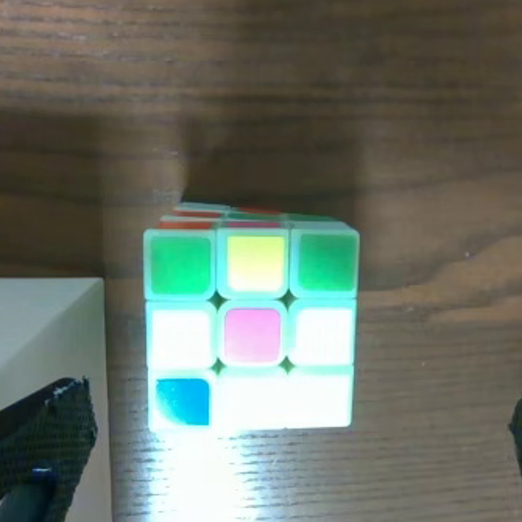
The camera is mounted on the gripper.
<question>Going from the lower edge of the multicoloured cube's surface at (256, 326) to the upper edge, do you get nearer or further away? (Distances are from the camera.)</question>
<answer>nearer</answer>
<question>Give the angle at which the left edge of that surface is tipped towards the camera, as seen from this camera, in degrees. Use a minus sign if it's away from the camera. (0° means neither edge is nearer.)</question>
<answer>3</answer>
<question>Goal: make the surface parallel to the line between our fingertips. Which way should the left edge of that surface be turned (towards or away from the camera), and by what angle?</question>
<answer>turn it 8 degrees away from the camera</answer>
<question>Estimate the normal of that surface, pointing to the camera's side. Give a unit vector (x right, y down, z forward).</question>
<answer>(0.05, 0.18, -0.98)</answer>
